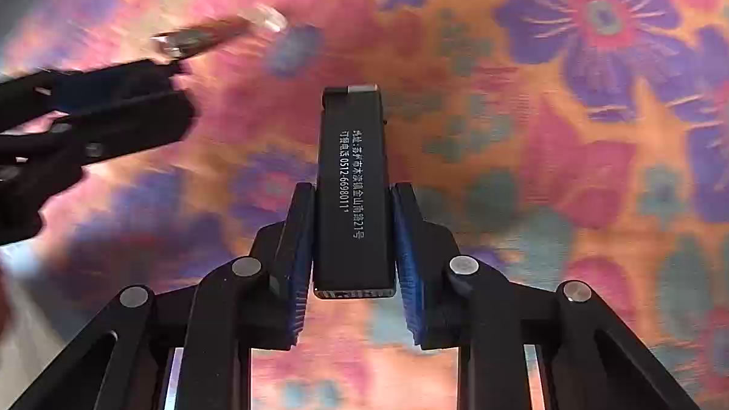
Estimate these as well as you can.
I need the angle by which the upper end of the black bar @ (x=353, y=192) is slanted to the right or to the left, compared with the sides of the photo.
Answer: 0 degrees
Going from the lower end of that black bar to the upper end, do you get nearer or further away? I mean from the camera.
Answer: further away
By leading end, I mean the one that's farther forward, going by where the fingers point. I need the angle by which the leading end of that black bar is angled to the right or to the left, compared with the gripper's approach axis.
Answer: 0 degrees
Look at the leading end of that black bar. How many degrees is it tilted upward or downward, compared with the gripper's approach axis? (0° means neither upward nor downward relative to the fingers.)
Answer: upward by 29 degrees
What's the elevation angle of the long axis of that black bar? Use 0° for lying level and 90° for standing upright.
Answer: 10 degrees
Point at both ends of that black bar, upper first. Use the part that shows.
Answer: (x=352, y=85) and (x=353, y=299)
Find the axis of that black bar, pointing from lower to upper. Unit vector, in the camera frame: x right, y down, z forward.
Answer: (-0.02, -0.87, 0.50)
